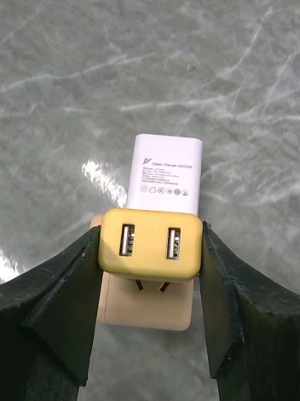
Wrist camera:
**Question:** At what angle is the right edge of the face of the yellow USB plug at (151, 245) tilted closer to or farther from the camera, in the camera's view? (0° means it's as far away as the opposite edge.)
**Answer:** closer to the camera by 3 degrees

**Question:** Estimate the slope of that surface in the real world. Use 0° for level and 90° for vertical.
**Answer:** 2 degrees

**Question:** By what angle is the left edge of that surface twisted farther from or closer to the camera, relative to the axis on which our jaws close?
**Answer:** farther from the camera by 1 degree

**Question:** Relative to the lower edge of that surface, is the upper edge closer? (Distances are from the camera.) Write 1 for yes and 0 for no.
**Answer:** 0

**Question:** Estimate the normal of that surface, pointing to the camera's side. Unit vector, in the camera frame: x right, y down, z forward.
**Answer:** x=-0.06, y=-0.29, z=-0.96

